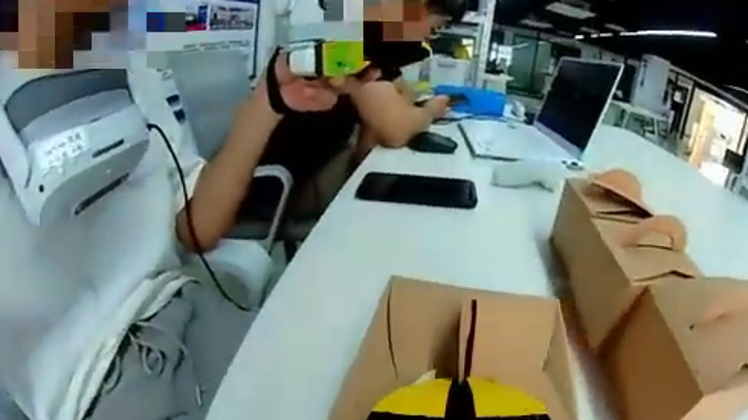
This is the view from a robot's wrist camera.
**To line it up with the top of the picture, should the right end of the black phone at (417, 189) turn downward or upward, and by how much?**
Turn it upward by 6°.

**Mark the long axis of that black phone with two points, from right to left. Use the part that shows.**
(477, 195) and (357, 184)

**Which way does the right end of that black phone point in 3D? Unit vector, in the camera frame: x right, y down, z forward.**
(0.97, 0.10, -0.23)

